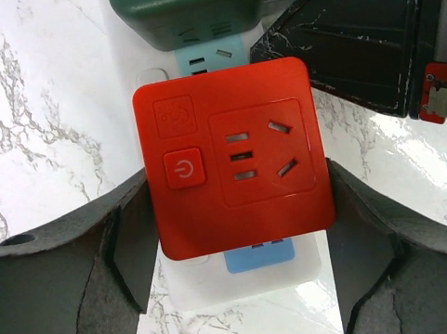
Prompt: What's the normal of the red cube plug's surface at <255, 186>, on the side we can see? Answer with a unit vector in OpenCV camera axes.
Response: x=-0.05, y=0.11, z=-0.99

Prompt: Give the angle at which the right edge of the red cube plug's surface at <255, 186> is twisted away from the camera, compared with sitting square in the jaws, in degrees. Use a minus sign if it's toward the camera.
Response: 1

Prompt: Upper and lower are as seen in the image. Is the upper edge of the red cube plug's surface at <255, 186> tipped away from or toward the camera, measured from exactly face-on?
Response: Toward

